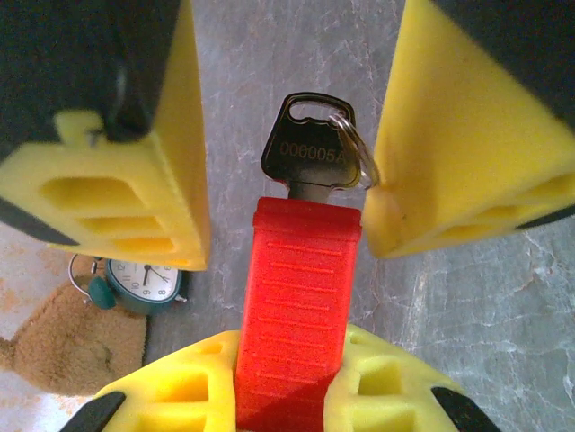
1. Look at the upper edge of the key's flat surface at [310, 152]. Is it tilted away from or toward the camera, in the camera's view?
Away from the camera
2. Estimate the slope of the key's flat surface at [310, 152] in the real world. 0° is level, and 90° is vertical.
52°
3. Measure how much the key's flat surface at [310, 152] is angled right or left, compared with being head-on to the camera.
Right by 7°
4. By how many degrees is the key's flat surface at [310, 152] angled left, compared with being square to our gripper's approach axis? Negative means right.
-4
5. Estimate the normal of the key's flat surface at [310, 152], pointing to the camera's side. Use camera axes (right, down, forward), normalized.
[0.05, -0.10, -0.99]
